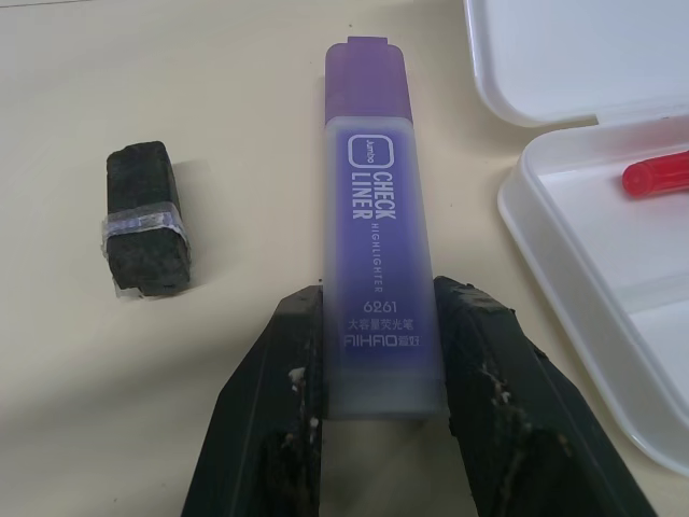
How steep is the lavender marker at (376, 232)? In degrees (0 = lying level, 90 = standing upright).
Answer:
1 deg
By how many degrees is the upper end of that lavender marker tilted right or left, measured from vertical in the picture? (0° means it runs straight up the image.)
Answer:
left by 3 deg
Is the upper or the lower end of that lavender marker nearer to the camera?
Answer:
lower
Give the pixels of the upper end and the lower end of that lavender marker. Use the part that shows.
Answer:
(368, 36) and (384, 418)
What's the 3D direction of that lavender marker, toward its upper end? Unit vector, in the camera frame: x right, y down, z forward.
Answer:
x=0.00, y=-0.85, z=0.52
